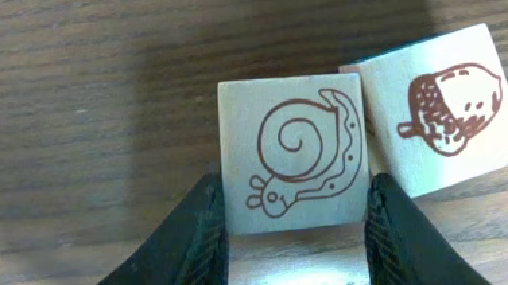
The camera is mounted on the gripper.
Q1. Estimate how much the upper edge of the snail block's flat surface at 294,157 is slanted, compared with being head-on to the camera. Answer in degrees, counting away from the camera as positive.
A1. -5

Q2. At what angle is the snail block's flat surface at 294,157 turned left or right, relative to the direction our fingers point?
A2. 6 degrees right

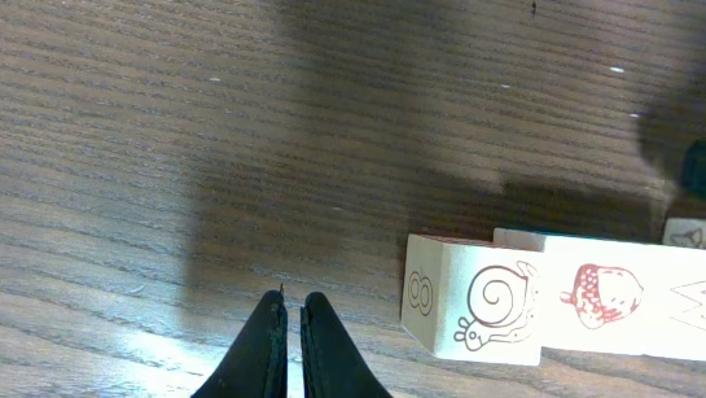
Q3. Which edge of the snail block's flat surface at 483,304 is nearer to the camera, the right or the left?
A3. The left edge

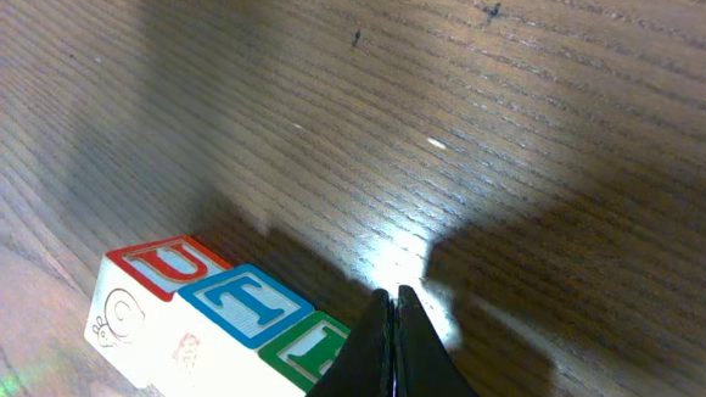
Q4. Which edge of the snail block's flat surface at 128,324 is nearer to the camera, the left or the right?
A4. The right edge

